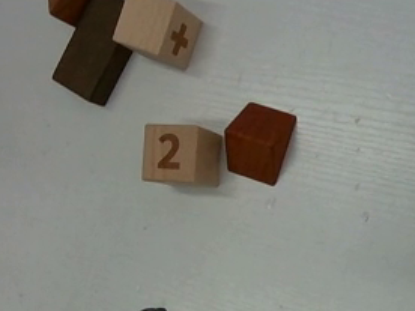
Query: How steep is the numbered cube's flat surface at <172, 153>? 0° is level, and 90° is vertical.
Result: 0 degrees.
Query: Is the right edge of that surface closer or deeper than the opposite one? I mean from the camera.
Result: Closer.
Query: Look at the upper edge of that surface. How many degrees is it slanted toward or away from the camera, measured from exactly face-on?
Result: Away from the camera by 7 degrees.
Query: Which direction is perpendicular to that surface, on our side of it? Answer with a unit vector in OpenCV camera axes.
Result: (-0.43, -0.11, -0.90)
